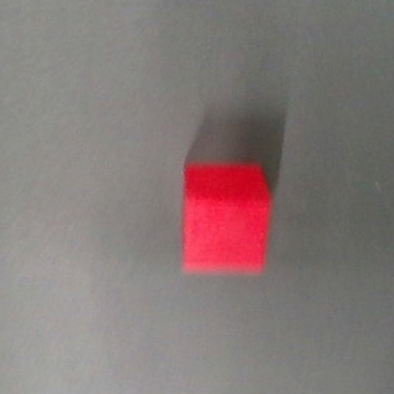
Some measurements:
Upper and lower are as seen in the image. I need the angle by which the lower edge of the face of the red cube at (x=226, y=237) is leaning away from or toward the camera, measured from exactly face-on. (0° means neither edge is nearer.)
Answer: 27° away
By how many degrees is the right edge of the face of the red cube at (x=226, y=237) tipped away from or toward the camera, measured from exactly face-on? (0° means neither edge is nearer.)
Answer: 3° away
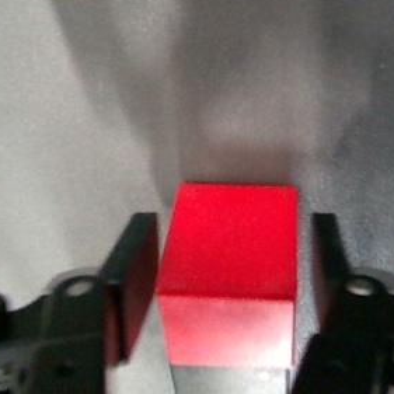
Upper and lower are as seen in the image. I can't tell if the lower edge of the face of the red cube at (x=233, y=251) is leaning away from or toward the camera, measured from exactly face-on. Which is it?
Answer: Toward
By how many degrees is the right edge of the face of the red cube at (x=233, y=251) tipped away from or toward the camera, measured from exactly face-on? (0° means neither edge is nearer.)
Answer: 1° toward
